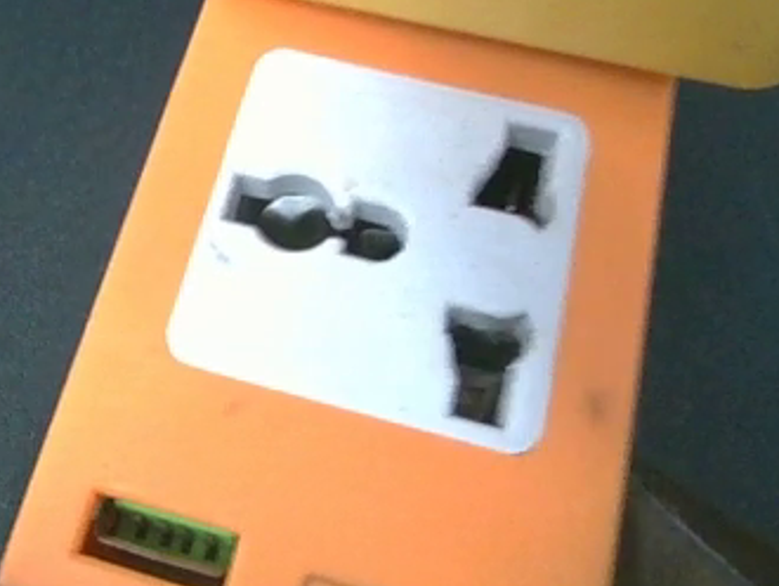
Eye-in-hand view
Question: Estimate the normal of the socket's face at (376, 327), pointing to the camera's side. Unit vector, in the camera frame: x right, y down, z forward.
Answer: x=0.08, y=-0.25, z=-0.96

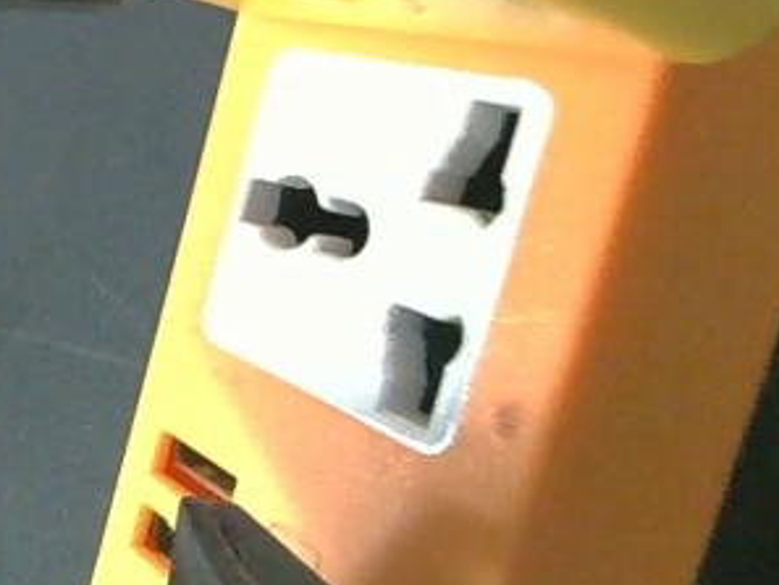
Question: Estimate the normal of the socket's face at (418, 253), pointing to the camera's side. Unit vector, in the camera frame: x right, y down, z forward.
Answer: x=-0.63, y=-0.08, z=-0.77

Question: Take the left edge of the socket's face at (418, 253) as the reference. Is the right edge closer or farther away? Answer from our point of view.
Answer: Closer.

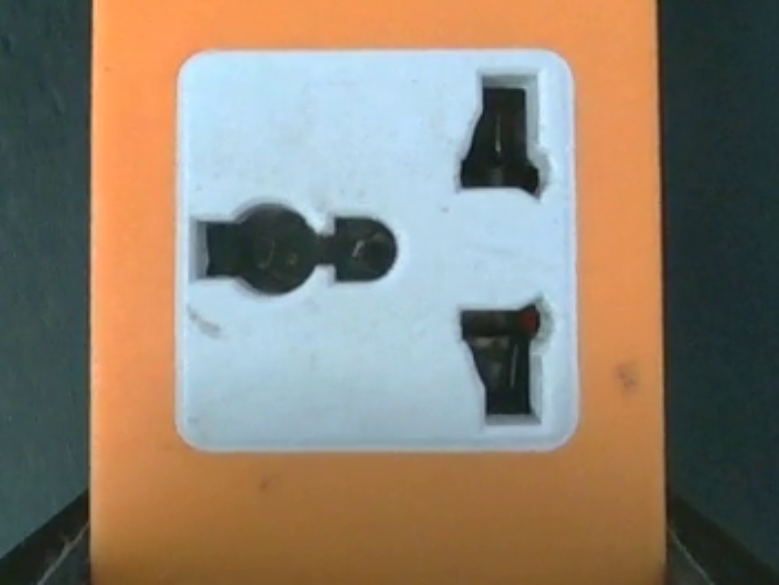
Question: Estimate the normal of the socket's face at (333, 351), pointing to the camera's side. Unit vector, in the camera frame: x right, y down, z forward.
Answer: x=0.04, y=0.02, z=-1.00

